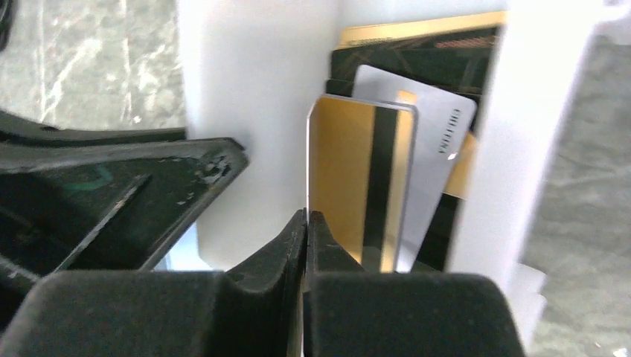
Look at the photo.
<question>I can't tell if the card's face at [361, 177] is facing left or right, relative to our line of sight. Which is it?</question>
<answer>Left.</answer>
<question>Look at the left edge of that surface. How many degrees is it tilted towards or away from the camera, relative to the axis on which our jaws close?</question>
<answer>24 deg away.</answer>
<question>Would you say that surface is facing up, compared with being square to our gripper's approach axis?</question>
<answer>Yes.</answer>
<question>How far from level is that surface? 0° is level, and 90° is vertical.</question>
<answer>4 deg.</answer>
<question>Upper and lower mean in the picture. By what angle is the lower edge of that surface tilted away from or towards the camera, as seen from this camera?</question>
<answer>13 deg away.</answer>
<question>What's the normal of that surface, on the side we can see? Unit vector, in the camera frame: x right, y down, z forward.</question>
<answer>(-0.42, 0.22, -0.88)</answer>
